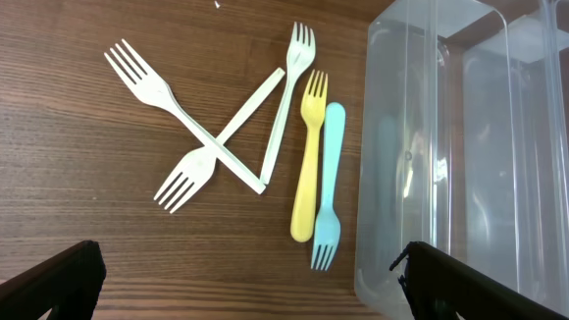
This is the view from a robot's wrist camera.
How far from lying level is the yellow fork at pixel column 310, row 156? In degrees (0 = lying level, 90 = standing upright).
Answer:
1 deg
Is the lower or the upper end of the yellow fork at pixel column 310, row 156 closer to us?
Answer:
lower
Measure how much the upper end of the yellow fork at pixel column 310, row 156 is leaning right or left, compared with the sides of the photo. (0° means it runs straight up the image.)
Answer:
6 deg right
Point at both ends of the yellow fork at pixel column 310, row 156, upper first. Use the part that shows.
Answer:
column 318, row 71 and column 301, row 241
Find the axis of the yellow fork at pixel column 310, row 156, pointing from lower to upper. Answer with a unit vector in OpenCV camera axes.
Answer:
[0.12, -0.97, 0.20]
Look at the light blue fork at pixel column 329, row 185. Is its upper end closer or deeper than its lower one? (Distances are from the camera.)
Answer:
deeper
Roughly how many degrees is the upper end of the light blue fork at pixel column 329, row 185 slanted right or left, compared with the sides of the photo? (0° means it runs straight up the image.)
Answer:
4 deg right
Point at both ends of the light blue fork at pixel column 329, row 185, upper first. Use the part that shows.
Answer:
column 335, row 103 and column 322, row 270
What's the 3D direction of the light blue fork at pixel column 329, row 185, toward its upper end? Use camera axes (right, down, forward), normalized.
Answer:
[0.11, -0.97, 0.21]
